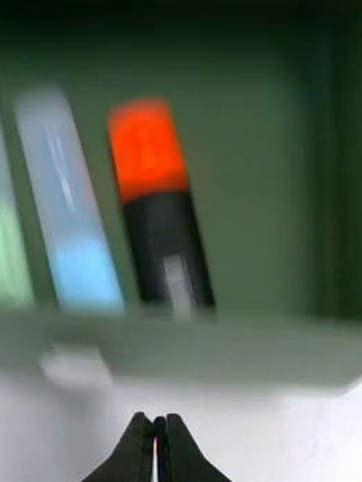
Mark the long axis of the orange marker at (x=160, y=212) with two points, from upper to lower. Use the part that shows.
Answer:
(x=142, y=100) and (x=177, y=316)
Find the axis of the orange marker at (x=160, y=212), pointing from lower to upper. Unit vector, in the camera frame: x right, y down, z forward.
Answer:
[-0.15, -0.86, 0.48]
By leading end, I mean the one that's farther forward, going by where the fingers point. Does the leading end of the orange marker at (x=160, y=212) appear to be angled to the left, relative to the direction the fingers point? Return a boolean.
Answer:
True
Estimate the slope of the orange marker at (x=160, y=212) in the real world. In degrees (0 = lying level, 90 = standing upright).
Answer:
3 deg.
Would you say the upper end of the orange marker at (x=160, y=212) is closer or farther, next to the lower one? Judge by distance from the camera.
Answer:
Farther.
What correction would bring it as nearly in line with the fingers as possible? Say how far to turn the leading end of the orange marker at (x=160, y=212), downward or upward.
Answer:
Turn it down by 23 deg.
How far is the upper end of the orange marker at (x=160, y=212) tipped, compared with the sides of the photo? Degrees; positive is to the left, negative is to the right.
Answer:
9
